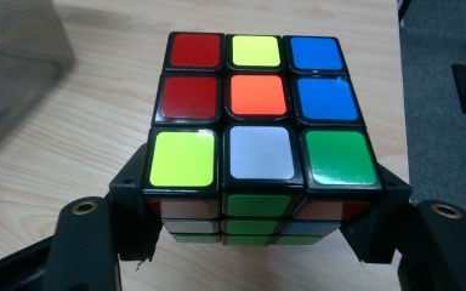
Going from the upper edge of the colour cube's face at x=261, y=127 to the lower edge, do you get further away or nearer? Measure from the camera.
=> nearer
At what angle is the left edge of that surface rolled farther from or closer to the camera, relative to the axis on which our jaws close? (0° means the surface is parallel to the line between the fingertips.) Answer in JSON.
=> {"direction": "none", "degrees": 0}
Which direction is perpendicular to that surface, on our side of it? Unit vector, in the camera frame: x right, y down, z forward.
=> [0.06, -0.43, -0.90]
